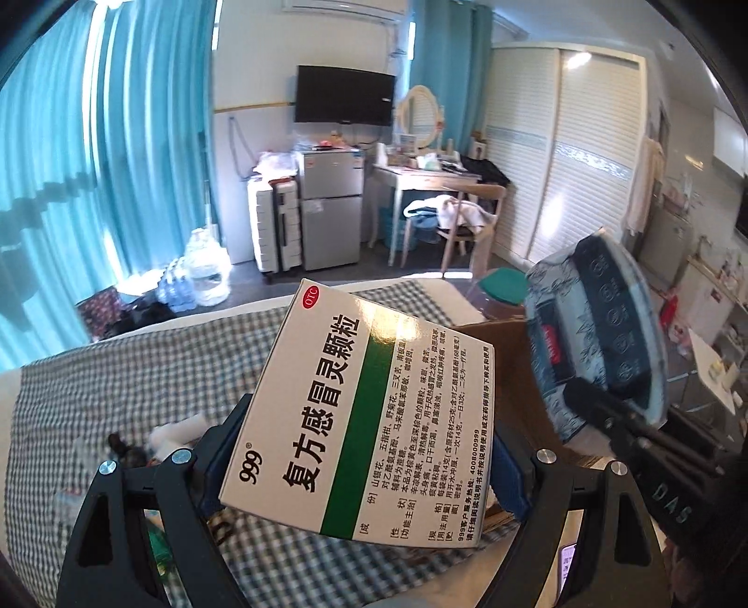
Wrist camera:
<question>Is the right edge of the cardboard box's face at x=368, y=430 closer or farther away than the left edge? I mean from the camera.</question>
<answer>Farther away.</answer>
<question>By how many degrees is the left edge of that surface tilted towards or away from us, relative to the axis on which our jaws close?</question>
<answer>Towards by 14°.</answer>
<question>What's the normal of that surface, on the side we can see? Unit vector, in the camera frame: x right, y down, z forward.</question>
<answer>(0.28, -0.45, -0.85)</answer>
